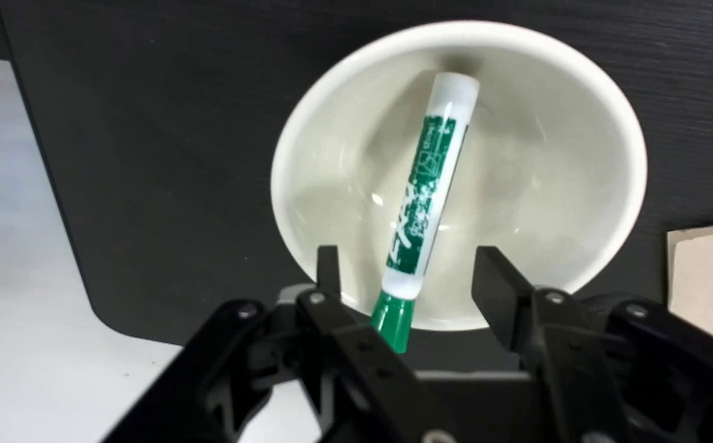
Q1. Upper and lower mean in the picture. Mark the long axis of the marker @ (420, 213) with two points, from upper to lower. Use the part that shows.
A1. (458, 73) and (384, 348)

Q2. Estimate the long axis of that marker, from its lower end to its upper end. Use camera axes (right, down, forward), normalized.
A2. [0.23, -0.95, -0.20]

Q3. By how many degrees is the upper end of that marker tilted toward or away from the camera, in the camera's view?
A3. toward the camera by 9°

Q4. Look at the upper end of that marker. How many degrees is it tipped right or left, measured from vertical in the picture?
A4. right by 15°

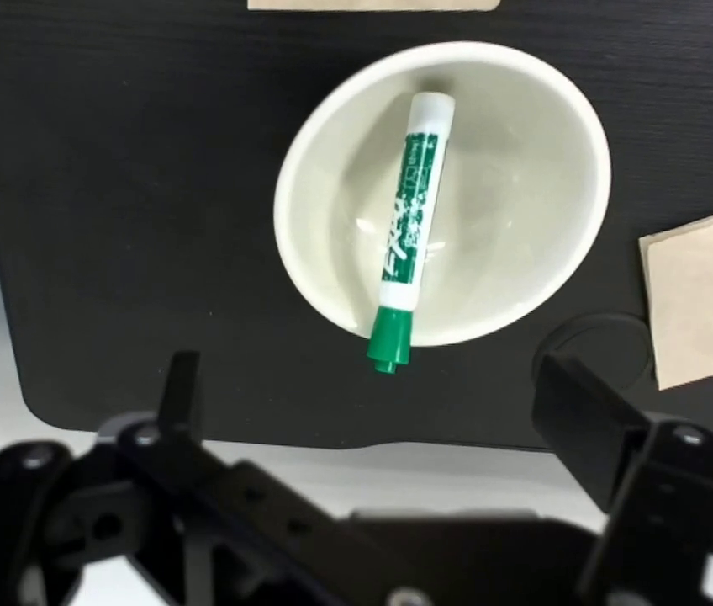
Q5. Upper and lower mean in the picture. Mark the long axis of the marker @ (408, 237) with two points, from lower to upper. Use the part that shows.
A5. (384, 373) and (433, 93)

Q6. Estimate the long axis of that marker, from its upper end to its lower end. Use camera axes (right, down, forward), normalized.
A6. [-0.16, 0.98, 0.10]

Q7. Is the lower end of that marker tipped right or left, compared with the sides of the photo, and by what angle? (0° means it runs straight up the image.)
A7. left by 10°

